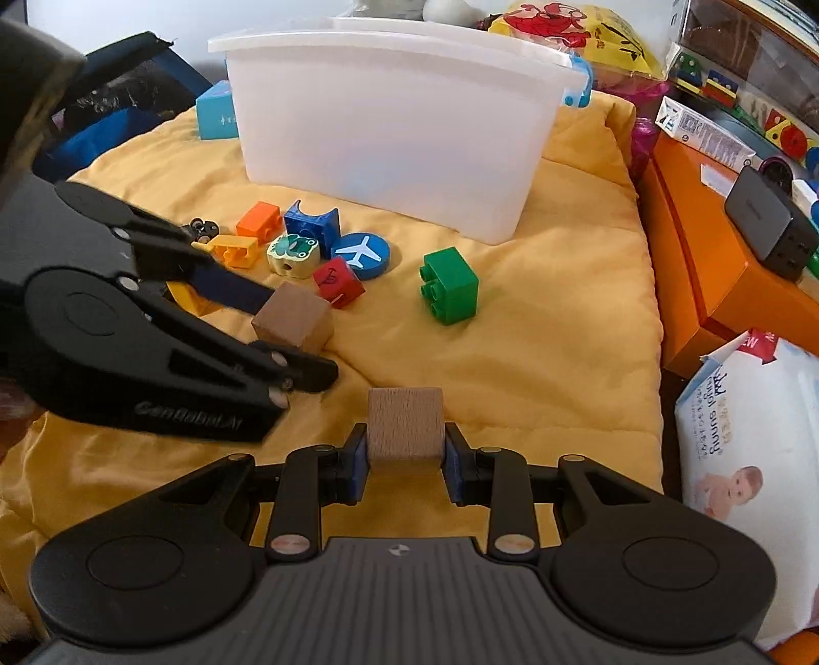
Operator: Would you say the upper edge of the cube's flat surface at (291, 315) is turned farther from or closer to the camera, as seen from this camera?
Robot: Farther
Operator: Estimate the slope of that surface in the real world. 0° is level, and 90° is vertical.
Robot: 8°
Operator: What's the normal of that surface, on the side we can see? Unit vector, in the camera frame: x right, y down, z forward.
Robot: x=0.10, y=-0.50, z=-0.86
